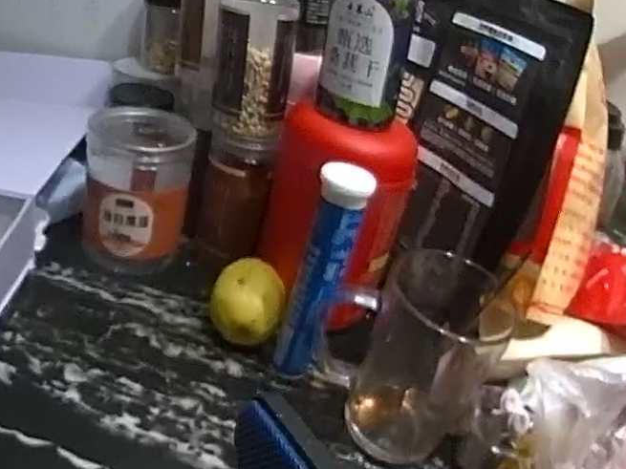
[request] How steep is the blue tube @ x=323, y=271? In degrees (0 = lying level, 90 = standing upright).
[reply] 89°
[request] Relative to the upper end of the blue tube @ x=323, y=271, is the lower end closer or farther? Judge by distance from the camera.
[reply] farther
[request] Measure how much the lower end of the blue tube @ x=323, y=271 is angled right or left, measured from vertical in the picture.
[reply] left by 18°
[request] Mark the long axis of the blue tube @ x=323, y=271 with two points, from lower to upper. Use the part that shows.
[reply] x=285, y=376 and x=354, y=163
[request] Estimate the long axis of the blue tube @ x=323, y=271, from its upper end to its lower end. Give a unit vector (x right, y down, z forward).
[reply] [-0.25, 0.85, 0.46]
